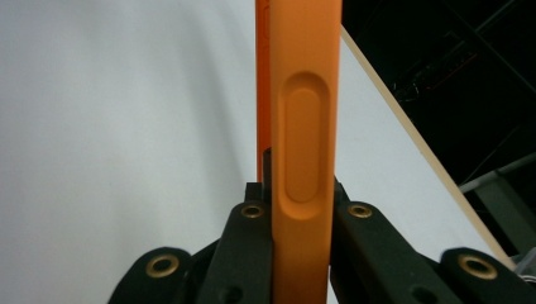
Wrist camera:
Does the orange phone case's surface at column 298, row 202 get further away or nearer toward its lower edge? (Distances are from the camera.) further away
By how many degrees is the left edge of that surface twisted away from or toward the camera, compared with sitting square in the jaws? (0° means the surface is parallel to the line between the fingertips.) away from the camera by 2°
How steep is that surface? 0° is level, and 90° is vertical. 59°
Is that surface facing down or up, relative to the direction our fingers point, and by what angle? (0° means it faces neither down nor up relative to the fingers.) up by 5°
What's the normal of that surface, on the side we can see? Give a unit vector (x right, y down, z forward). [-0.03, 0.22, -0.97]
